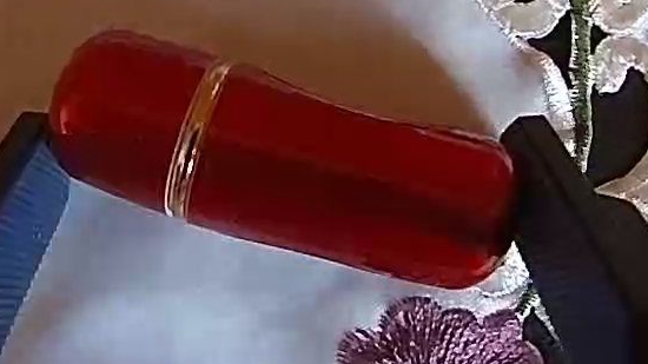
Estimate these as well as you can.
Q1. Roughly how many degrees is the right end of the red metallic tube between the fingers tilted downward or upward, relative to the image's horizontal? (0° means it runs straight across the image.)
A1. 19° downward

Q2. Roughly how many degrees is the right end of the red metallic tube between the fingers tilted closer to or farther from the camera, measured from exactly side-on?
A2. 0°

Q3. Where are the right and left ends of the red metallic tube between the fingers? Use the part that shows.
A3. (511, 234) and (58, 78)

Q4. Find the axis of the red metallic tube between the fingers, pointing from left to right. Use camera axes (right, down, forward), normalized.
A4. x=0.94, y=0.32, z=0.05

